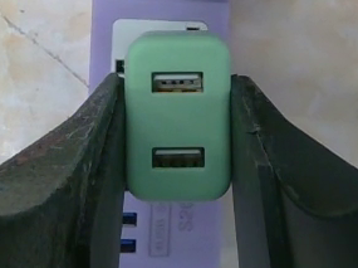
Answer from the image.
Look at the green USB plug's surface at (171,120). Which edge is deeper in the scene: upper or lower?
Lower
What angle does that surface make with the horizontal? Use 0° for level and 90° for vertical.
5 deg
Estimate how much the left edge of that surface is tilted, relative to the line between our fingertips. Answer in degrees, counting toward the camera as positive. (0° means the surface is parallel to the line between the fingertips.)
1
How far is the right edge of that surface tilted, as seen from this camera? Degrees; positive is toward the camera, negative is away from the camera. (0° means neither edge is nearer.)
2
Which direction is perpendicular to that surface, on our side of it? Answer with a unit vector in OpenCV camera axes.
(-0.01, 0.21, -0.98)
